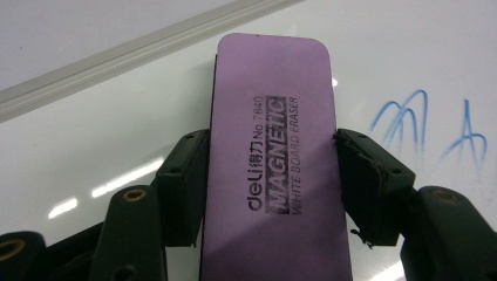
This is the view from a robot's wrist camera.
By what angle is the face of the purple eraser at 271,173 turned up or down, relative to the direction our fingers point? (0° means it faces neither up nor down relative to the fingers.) 38 deg up
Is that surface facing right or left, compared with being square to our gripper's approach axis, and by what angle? 4 deg right
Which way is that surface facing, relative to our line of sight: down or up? up
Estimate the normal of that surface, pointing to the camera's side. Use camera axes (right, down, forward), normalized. (0.06, -0.35, -0.94)
